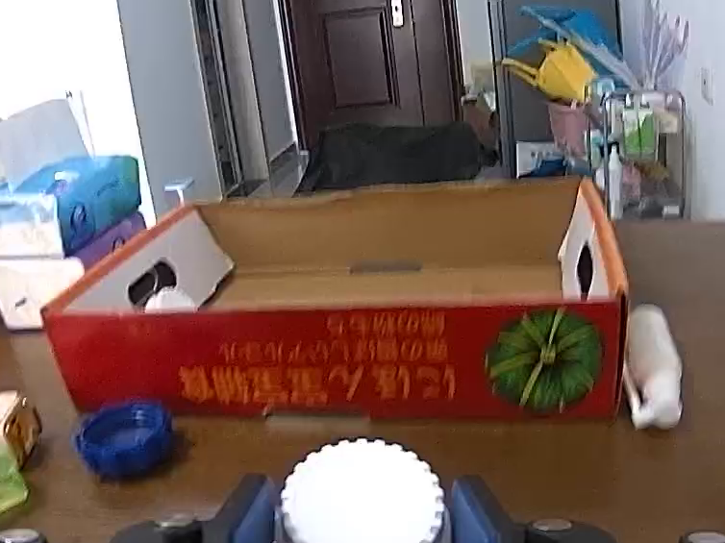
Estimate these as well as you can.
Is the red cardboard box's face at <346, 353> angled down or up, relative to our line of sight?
Down
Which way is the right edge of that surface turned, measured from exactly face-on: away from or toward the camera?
Toward
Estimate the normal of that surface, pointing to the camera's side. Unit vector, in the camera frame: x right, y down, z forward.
x=-0.19, y=0.41, z=-0.89
